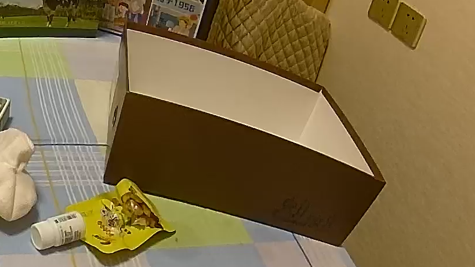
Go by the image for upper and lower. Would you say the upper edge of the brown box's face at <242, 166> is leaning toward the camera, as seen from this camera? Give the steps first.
Normal (right, down, forward): (0.17, 0.54, -0.83)
Result: yes
